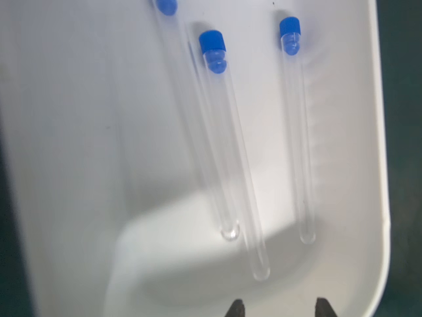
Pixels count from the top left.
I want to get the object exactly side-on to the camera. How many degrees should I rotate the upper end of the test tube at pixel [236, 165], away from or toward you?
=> 0°
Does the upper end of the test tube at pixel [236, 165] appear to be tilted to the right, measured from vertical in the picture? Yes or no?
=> No
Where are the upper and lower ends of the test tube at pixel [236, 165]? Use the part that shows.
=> [204, 30] and [263, 280]
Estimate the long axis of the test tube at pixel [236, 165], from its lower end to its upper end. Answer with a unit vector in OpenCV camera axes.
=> (-0.23, -0.97, 0.05)
